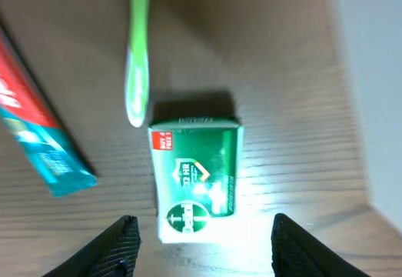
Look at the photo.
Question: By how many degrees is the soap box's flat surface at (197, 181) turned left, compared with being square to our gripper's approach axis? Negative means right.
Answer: 0

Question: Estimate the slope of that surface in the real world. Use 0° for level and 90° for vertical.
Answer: 4°

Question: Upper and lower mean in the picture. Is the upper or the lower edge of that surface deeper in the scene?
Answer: the lower edge

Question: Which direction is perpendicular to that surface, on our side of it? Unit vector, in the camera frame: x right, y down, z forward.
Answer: [0.01, 0.31, -0.95]

